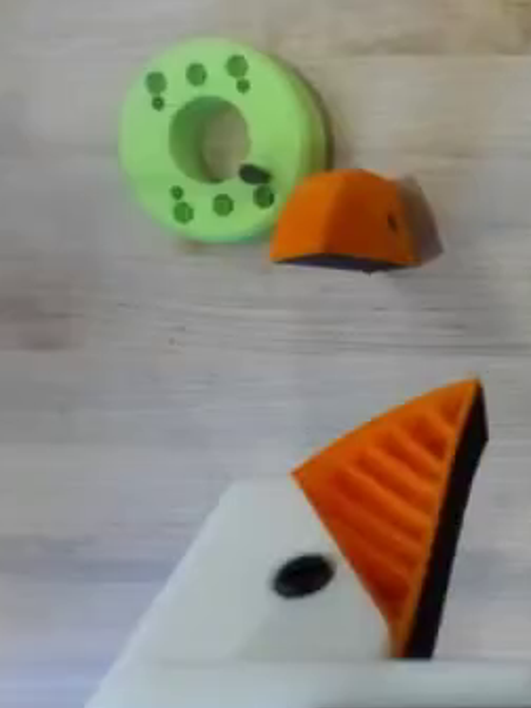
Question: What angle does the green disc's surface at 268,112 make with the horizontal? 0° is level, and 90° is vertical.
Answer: 1°

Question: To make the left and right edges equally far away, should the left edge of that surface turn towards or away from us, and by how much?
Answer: turn it towards us by 32°

